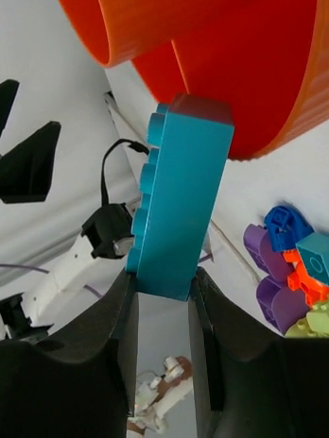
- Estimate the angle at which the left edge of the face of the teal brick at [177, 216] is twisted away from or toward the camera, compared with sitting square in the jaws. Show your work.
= Normal (right, down, forward): (-0.08, 0.40, -0.91)
Line between the fingertips: (1.00, -0.01, -0.01)
Result: away by 4°
